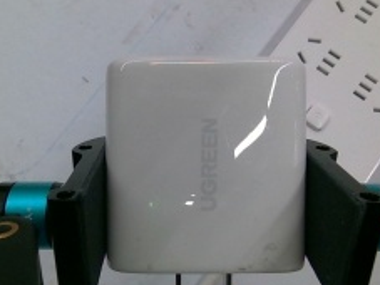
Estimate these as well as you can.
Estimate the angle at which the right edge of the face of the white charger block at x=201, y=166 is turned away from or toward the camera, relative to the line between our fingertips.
0 degrees.
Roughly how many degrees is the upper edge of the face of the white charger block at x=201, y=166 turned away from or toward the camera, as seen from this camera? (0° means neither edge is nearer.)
Toward the camera by 4 degrees.
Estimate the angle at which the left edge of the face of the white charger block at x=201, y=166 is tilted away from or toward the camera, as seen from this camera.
Toward the camera by 5 degrees.
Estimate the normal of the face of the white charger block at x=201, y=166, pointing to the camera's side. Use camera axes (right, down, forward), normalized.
(0.05, 0.00, -1.00)
